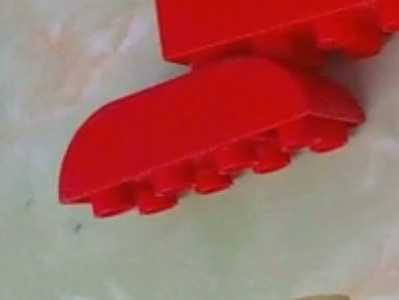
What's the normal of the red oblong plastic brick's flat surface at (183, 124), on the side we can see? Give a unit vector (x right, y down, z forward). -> x=-0.52, y=-0.04, z=-0.85
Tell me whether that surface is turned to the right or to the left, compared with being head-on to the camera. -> To the left
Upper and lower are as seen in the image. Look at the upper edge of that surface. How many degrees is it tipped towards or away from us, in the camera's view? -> 4° away from us
